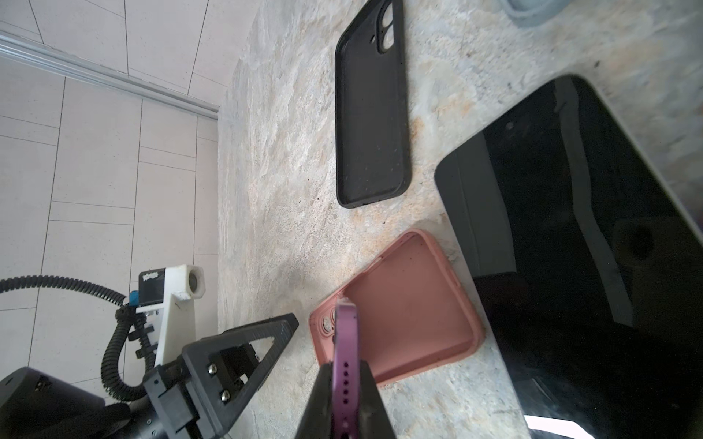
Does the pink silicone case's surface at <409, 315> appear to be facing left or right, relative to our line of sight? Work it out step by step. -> Normal (right, down, forward): (-0.75, -0.10, -0.66)
Result: left
